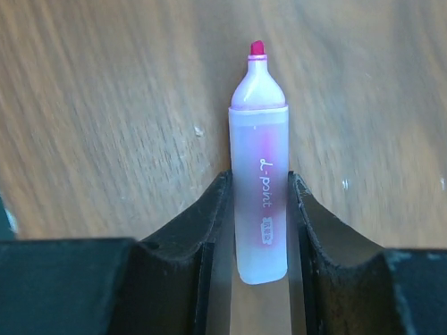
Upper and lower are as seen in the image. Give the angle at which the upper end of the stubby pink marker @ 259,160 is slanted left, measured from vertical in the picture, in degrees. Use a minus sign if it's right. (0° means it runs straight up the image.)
1
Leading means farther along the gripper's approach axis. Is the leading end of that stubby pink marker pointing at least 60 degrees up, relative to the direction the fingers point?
No
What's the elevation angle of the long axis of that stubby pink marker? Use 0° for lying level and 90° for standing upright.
1 degree
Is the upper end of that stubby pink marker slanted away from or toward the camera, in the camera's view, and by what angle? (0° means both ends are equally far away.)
17 degrees toward
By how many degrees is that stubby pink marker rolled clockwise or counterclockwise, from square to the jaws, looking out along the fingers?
2 degrees counterclockwise
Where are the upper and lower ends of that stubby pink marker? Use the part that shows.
256,41 and 262,283
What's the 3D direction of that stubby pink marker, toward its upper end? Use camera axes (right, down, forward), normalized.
(-0.05, -0.96, -0.28)
